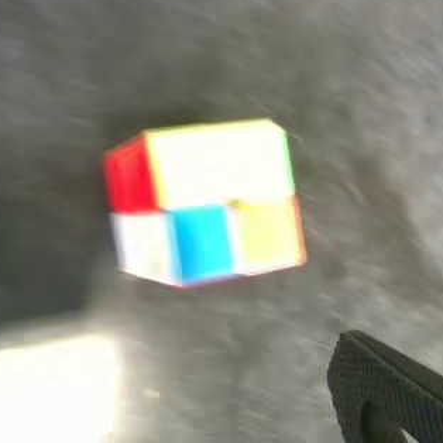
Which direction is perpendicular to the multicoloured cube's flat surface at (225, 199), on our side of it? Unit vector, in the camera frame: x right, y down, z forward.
x=0.50, y=-0.03, z=-0.86

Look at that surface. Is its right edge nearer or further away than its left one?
further away

